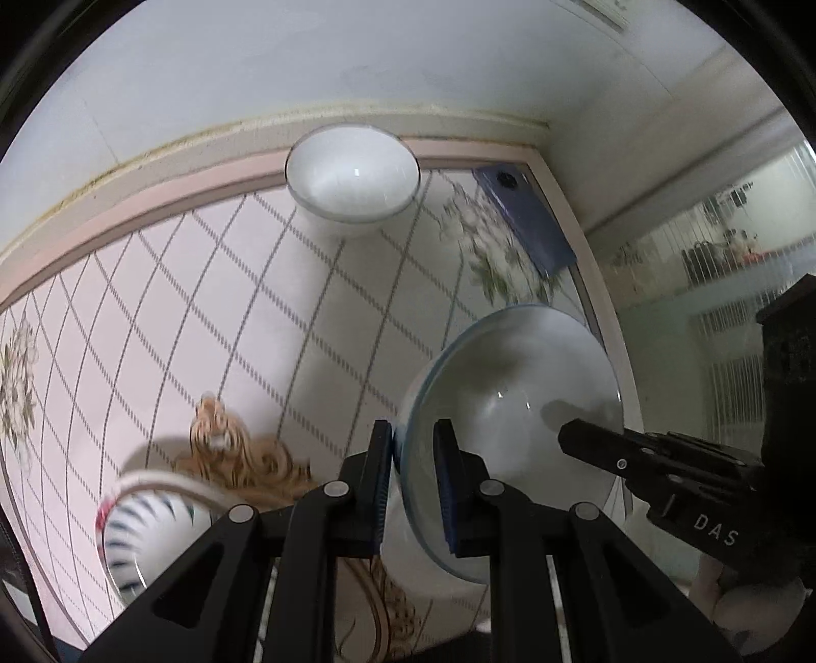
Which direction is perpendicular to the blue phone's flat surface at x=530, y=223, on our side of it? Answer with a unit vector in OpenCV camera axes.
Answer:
(0.27, -0.19, -0.94)
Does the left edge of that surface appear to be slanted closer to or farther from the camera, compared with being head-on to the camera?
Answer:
Closer to the camera.
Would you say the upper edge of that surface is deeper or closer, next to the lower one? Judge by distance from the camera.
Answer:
Deeper.
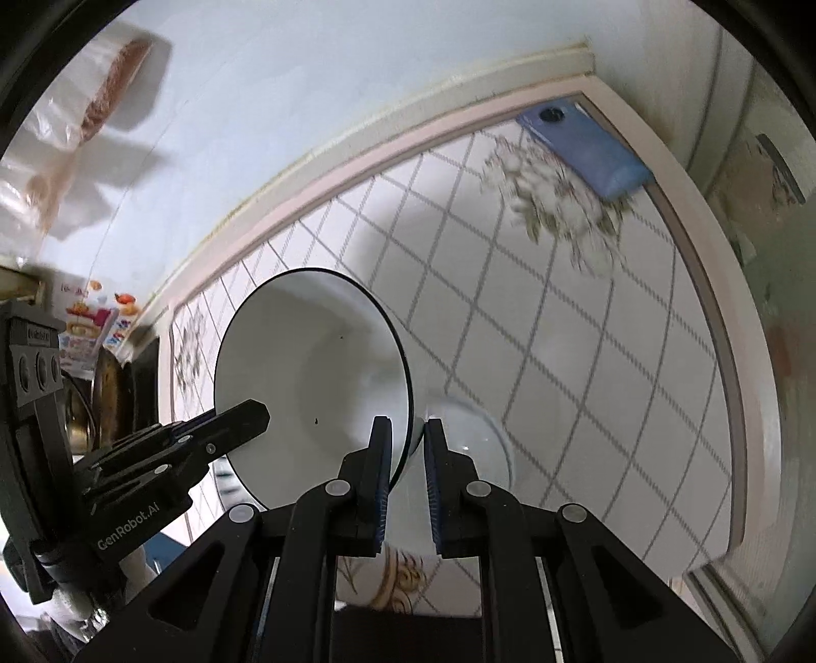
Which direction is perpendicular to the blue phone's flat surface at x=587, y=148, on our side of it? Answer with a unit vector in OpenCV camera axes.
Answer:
(-0.44, -0.18, -0.88)
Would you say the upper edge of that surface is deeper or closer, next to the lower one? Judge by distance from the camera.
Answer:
Deeper.
